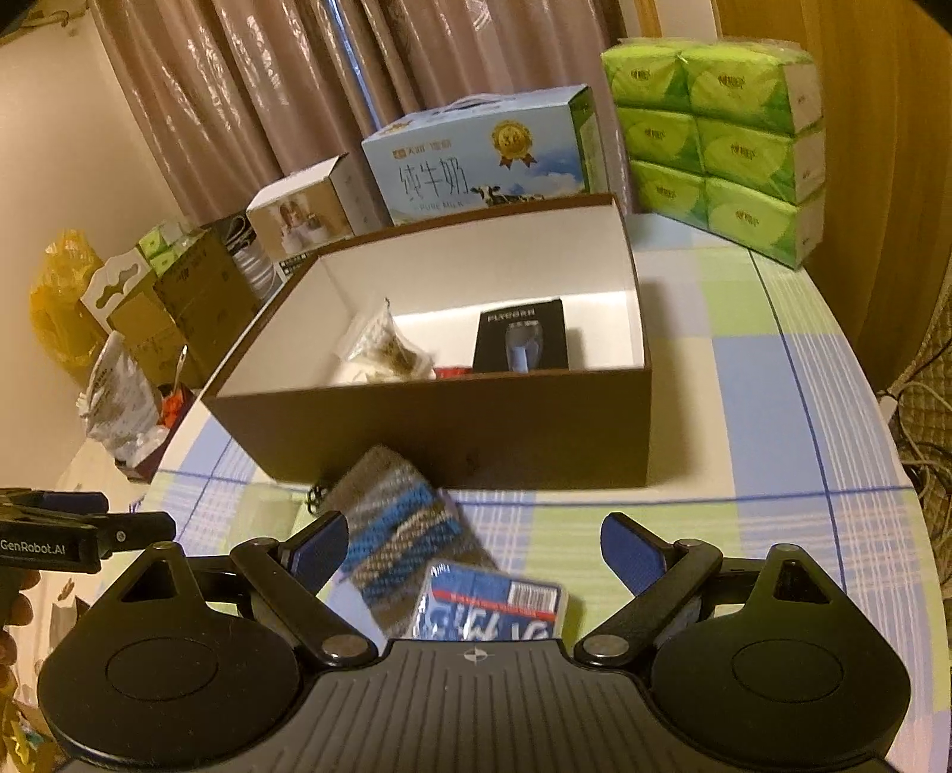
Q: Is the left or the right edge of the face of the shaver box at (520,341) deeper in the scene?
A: Left.
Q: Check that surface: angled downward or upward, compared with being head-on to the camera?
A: Up.
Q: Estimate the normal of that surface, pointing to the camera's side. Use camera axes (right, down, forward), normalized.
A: x=-0.26, y=-0.70, z=-0.67
